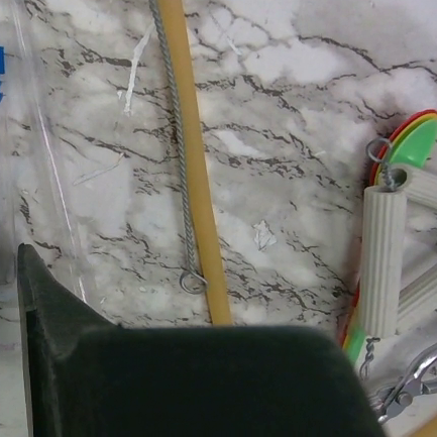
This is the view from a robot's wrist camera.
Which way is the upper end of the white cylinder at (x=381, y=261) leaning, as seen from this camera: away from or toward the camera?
toward
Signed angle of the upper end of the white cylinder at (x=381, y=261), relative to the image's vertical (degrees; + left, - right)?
-3
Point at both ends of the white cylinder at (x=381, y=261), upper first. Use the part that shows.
(x=385, y=187) and (x=377, y=336)
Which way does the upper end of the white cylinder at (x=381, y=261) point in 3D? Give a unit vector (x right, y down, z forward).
(-0.05, -0.92, -0.40)
